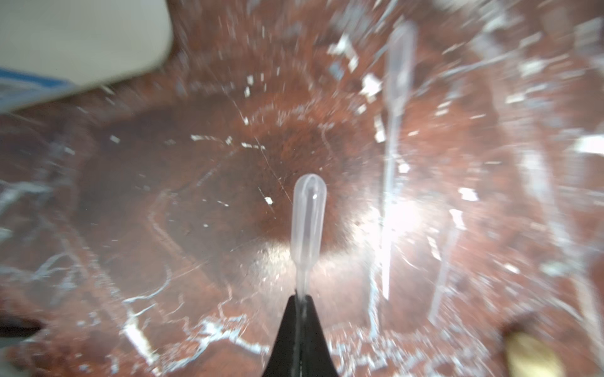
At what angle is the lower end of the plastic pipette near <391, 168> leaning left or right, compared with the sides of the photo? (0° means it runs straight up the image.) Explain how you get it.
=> Ends: lower <382, 298>; upper <400, 22>
Result: Left by 4 deg.
